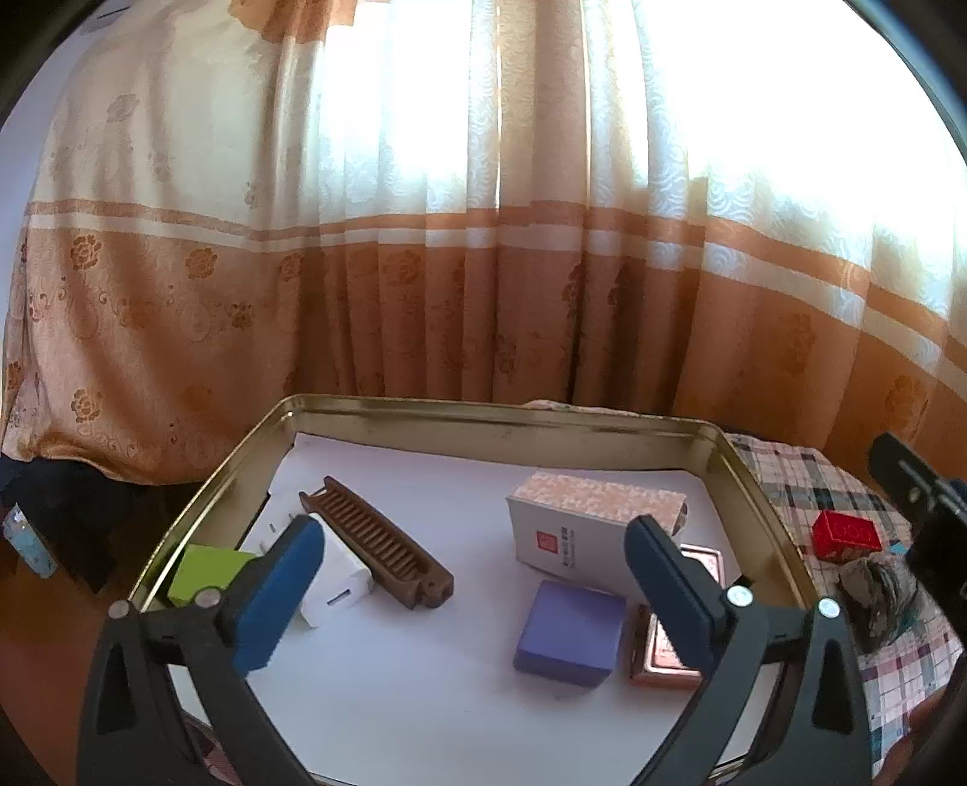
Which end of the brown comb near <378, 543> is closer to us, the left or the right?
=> the right end
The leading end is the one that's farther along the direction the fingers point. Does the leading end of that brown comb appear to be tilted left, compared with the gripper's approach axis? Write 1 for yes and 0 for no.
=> 1
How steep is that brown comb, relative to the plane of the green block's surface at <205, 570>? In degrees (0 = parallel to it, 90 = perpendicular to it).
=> 2 degrees
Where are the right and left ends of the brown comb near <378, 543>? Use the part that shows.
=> <444, 603> and <315, 478>
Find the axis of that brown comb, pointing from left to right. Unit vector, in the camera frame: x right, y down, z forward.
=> [0.76, 0.36, -0.54]
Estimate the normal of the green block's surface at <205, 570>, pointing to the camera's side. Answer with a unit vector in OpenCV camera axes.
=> [0.12, -0.91, -0.39]
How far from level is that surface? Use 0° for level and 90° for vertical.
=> 9 degrees
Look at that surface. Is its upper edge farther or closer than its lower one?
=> farther
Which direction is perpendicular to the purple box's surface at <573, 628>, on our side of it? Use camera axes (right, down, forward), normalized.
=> [0.02, -0.88, -0.47]
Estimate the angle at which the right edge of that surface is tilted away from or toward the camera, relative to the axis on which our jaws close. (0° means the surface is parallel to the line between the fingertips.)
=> toward the camera by 1 degree
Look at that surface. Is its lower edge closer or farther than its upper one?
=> closer
